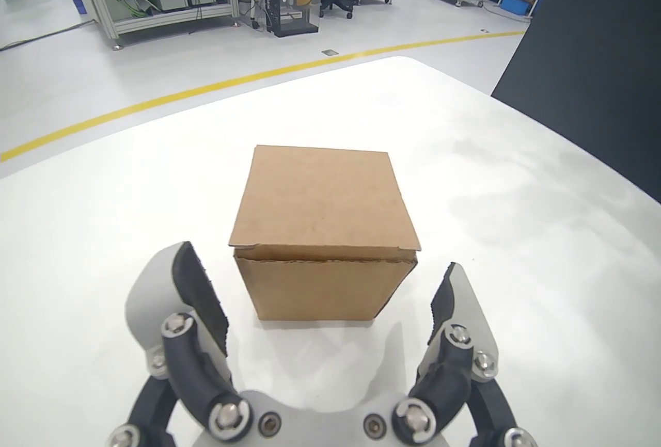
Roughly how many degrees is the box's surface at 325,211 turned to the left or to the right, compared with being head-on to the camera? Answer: 5° right
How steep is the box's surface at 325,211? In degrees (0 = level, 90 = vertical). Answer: 4°
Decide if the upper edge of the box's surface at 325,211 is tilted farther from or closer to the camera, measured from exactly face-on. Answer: farther
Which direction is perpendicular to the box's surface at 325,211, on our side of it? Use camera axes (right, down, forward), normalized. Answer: (0.08, -0.69, -0.72)
